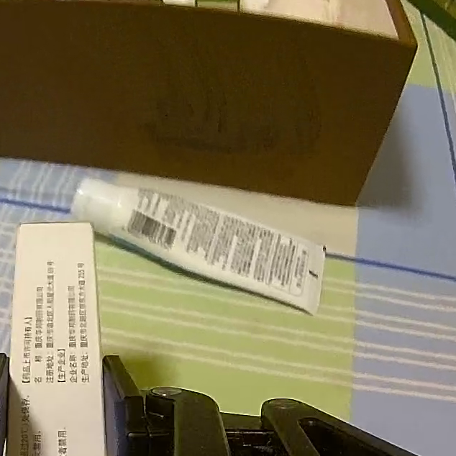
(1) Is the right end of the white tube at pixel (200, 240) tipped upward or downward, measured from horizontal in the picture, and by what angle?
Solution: downward by 19 deg
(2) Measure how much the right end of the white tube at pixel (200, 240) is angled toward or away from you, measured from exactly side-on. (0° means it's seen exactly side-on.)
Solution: away from me by 7 deg
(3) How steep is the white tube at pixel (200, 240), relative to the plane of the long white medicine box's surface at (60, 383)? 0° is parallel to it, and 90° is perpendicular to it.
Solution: 10 deg
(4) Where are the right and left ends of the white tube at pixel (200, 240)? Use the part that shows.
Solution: (326, 285) and (73, 197)
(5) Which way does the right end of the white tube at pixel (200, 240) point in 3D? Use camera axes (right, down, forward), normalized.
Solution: [0.93, 0.32, 0.15]
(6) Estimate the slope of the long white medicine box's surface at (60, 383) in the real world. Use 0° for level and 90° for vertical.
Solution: 6 deg
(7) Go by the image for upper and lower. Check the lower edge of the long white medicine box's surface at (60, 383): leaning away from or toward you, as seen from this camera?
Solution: toward me
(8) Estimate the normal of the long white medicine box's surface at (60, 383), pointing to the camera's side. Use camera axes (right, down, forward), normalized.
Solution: [0.15, -0.66, -0.74]
